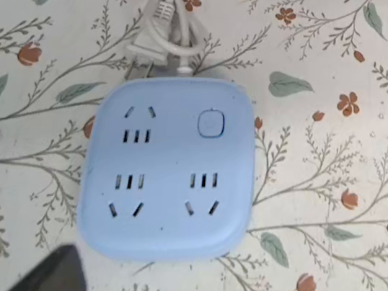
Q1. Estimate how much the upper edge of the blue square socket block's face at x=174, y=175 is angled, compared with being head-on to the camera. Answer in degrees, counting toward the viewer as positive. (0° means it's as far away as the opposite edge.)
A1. -14

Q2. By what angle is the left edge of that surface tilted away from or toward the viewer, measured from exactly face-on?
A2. away by 10 deg

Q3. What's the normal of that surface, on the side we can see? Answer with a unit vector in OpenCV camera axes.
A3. (-0.13, -0.29, -0.95)

